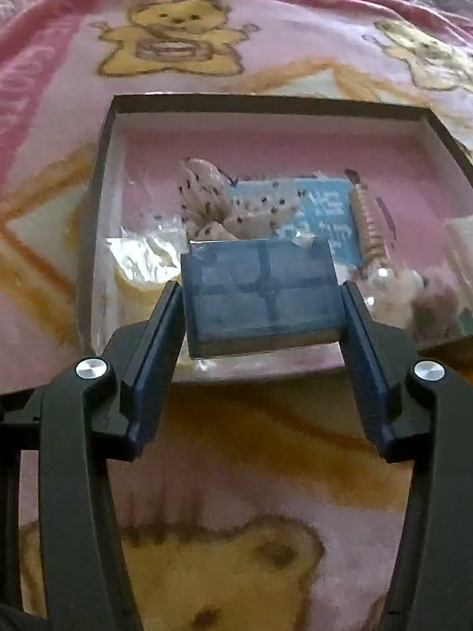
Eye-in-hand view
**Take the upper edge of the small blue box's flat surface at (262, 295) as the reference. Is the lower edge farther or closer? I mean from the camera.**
closer

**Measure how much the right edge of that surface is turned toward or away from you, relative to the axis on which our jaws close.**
away by 8°

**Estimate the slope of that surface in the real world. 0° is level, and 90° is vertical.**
9°

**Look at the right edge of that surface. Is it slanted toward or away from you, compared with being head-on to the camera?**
away

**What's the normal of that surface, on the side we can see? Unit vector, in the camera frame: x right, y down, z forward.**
[0.10, -0.27, -0.96]

